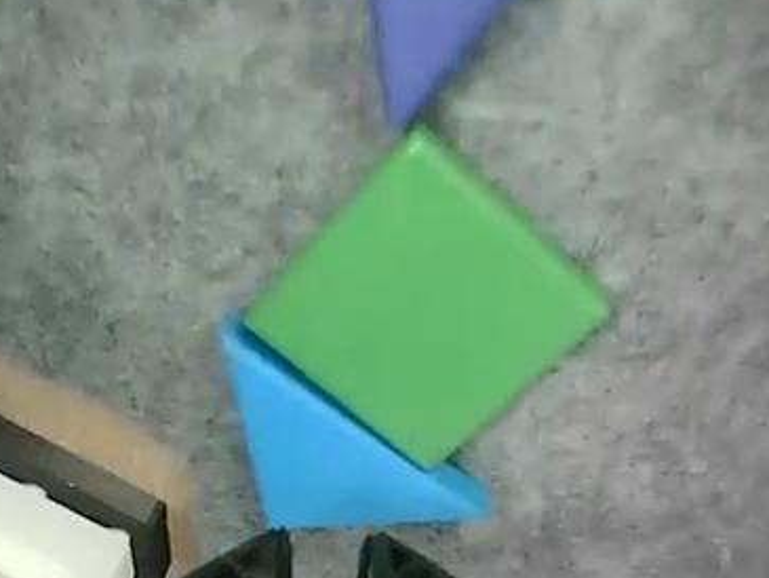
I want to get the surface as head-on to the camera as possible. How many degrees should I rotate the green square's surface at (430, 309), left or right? turn it 1° right
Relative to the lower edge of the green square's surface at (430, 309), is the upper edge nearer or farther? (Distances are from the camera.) nearer
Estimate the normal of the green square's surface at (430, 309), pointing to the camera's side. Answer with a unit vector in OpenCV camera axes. (-0.06, 0.43, -0.90)
